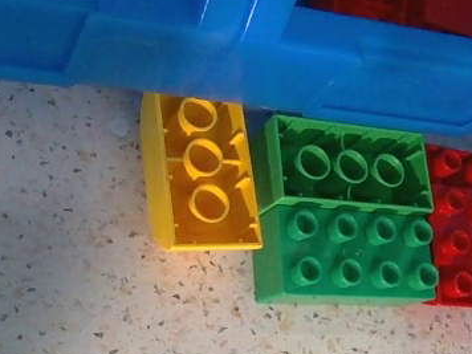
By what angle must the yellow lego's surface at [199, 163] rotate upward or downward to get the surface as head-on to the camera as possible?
Turn it down by 29 degrees.
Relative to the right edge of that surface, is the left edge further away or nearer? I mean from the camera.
Nearer.
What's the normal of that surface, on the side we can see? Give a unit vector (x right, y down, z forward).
x=0.29, y=-0.44, z=-0.85
